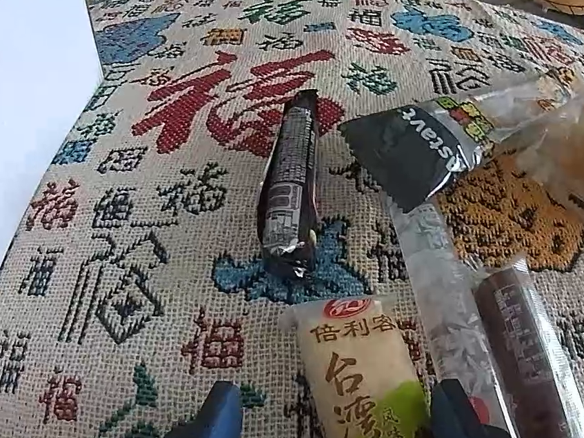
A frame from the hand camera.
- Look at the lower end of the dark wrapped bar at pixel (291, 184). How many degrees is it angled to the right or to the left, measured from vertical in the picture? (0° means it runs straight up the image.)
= left by 5 degrees
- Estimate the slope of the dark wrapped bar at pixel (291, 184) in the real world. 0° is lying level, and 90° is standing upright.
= 0 degrees
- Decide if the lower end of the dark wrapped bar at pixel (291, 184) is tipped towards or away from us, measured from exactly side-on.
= towards
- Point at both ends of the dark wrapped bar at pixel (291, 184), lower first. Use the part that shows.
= (283, 281) and (301, 88)
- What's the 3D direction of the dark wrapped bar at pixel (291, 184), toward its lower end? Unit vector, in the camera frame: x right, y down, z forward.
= (-0.06, 0.74, -0.67)
